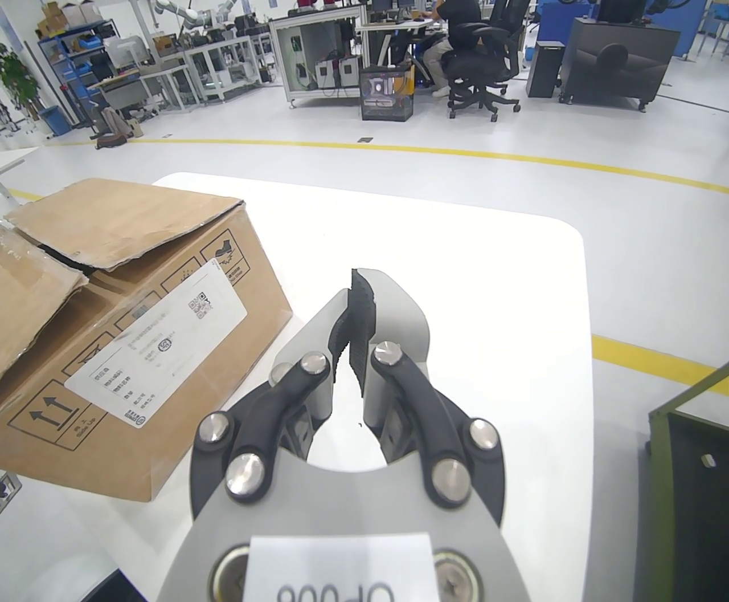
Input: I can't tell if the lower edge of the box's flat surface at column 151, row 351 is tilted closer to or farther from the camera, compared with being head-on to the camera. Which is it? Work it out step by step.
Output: Normal (right, down, forward): x=0.89, y=0.29, z=-0.37
Result: farther
